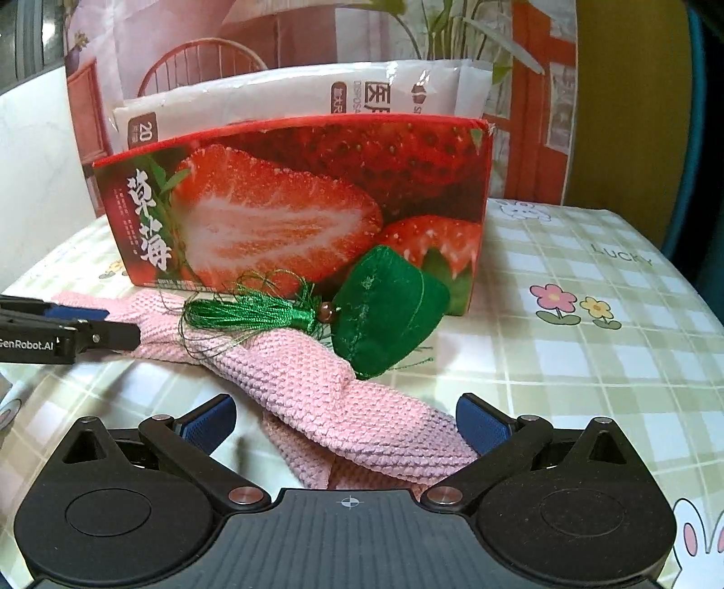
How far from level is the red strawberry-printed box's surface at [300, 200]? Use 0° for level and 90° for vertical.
90°

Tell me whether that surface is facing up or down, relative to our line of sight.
down

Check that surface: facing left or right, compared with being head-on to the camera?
left

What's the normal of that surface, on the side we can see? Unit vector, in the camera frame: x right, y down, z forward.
x=-0.20, y=0.56, z=-0.80

